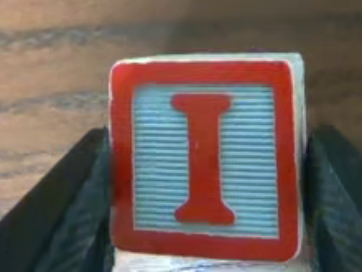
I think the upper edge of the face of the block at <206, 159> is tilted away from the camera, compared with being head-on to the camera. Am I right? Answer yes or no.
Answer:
No.
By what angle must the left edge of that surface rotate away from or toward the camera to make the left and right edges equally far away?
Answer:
Turn it toward the camera by 12°.
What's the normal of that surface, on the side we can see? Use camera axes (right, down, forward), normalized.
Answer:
[-0.25, 0.18, -0.95]
